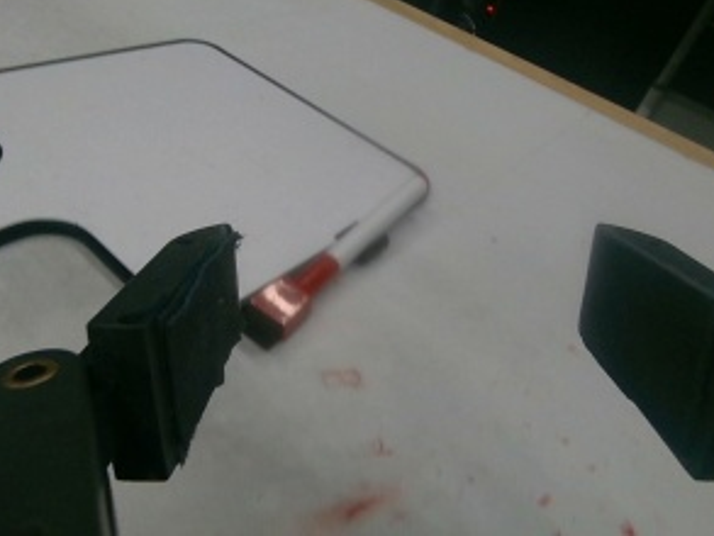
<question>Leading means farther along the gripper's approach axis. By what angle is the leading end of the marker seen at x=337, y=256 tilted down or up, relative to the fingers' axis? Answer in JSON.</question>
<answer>{"direction": "up", "degrees": 13}</answer>
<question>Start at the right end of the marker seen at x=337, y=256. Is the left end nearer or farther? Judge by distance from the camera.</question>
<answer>nearer</answer>
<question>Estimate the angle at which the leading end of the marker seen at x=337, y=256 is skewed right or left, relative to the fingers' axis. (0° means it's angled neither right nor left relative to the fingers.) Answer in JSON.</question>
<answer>{"direction": "right", "degrees": 30}</answer>
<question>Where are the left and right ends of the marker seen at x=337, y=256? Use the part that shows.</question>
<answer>x=247, y=334 and x=426, y=179</answer>
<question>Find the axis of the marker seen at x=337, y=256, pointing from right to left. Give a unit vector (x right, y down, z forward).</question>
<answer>x=-0.51, y=0.48, z=-0.71</answer>
